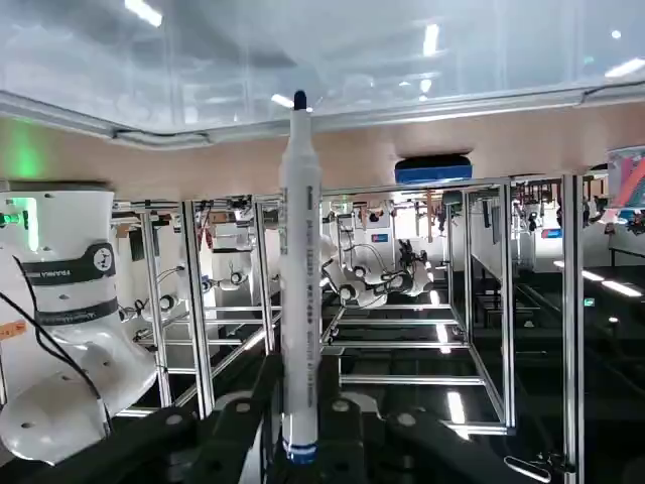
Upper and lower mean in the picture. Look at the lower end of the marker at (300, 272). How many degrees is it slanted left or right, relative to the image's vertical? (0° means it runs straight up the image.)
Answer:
0 degrees
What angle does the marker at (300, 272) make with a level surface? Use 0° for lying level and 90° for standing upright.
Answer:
86 degrees
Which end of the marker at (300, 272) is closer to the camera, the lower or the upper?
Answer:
the upper end
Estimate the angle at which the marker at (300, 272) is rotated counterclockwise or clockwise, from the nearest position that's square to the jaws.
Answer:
1 degree clockwise
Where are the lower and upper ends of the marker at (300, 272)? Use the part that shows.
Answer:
(301, 463) and (300, 91)
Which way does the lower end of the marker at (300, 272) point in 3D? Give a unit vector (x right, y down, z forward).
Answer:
[0.00, 0.99, 0.10]
